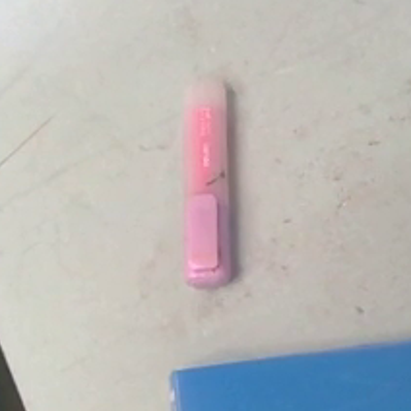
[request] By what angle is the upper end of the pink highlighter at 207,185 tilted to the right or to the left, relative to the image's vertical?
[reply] 2° left
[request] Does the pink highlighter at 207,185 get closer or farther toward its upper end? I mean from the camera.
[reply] Farther
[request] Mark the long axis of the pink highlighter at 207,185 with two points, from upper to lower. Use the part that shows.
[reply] 204,80 and 210,287
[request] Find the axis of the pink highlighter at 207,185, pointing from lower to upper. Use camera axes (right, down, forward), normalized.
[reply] [-0.02, -0.86, 0.51]
